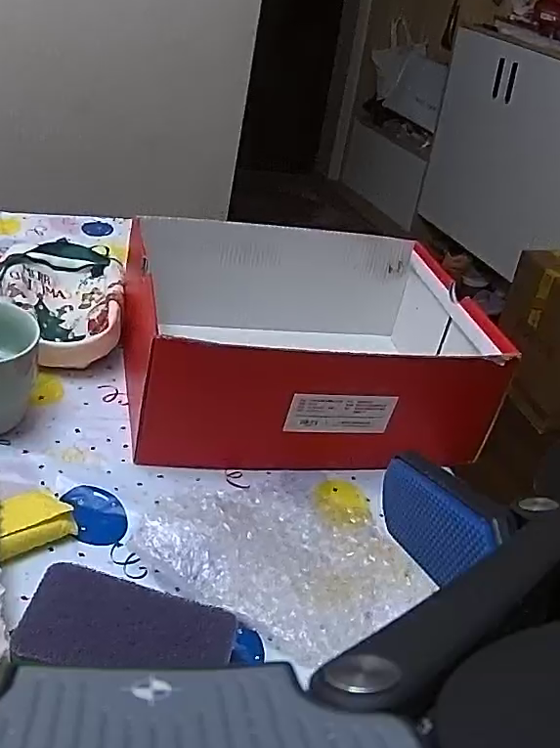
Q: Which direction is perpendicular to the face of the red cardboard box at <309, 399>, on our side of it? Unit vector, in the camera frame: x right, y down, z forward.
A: (0.20, 0.62, -0.76)
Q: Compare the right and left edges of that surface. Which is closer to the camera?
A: Left.
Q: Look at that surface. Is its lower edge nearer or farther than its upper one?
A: Farther.
